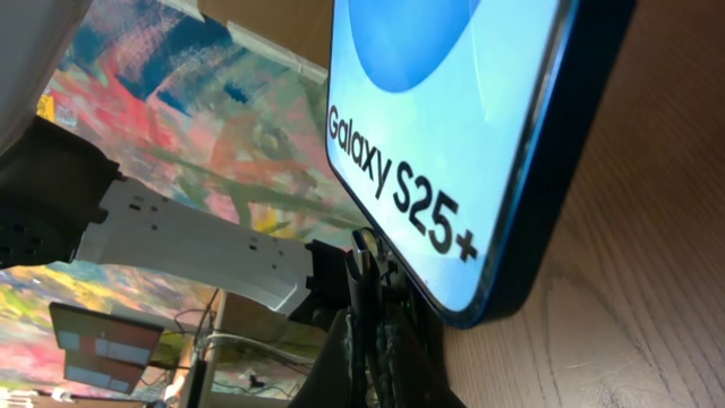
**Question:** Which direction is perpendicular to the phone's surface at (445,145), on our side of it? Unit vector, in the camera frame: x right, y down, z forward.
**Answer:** [-0.93, 0.02, -0.36]

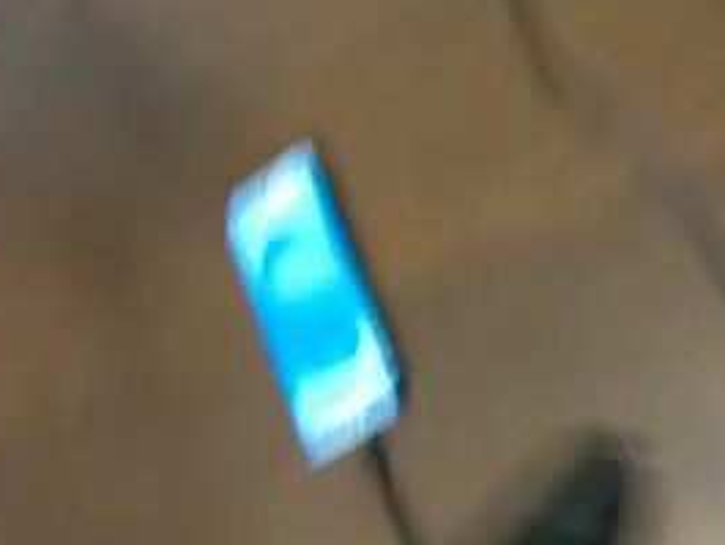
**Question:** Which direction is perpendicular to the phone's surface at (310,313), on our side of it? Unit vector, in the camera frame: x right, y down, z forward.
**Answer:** [-0.68, 0.04, -0.73]

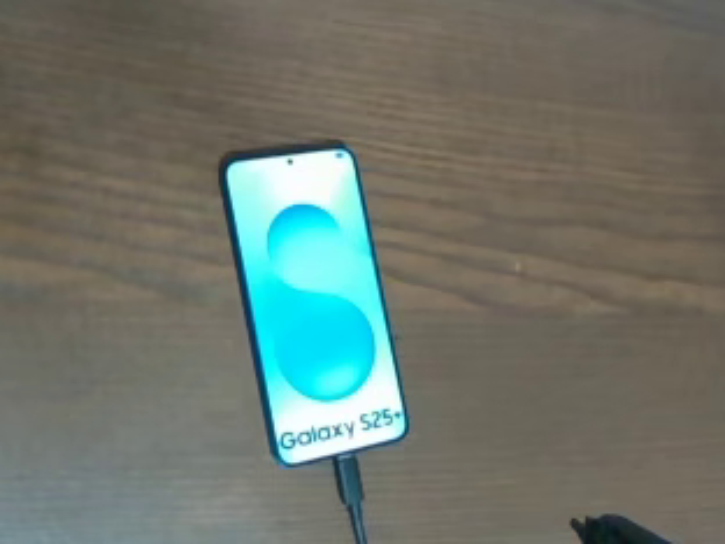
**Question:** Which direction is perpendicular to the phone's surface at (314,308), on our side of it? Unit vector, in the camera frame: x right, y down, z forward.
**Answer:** [0.42, -0.14, -0.90]

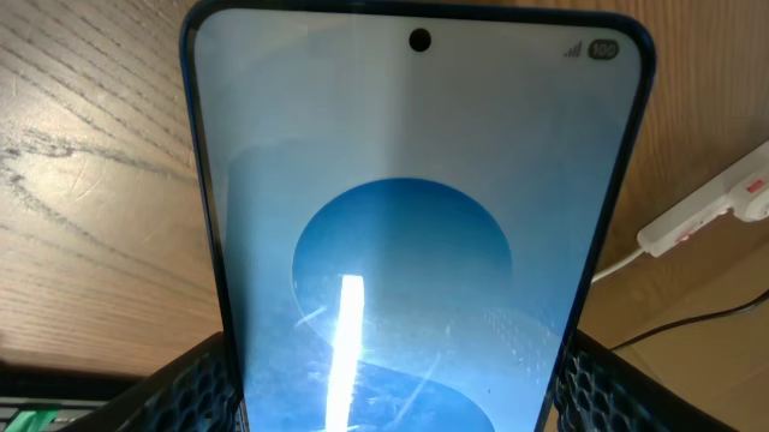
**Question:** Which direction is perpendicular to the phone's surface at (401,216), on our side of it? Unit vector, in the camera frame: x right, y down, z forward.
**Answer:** [-0.03, 0.39, -0.92]

